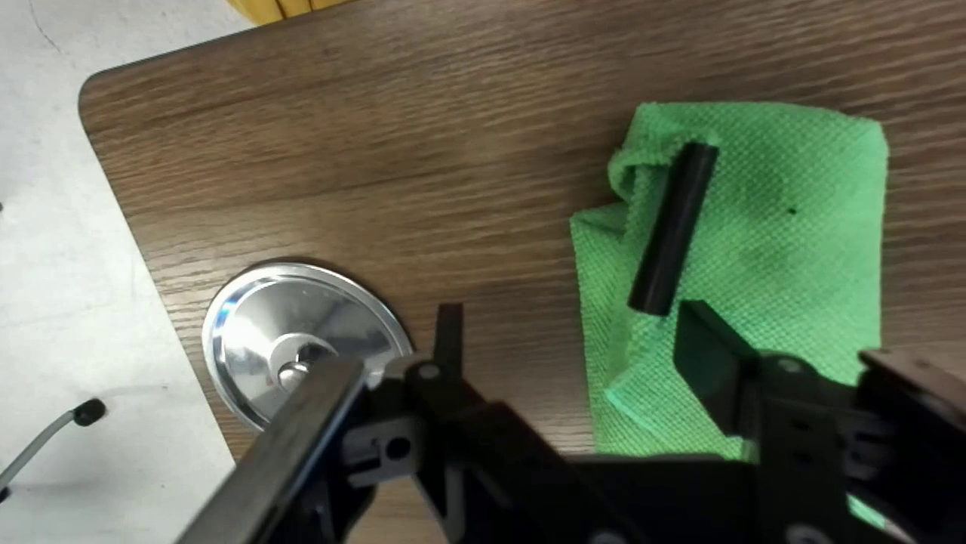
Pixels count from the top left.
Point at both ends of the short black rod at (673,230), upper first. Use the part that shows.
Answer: (702,143) and (646,313)
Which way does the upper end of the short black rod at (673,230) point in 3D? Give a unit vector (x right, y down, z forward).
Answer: (0.26, -0.95, -0.16)
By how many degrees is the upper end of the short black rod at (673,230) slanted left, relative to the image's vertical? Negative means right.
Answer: -18
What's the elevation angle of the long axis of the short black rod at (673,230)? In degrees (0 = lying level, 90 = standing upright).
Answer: 14°.
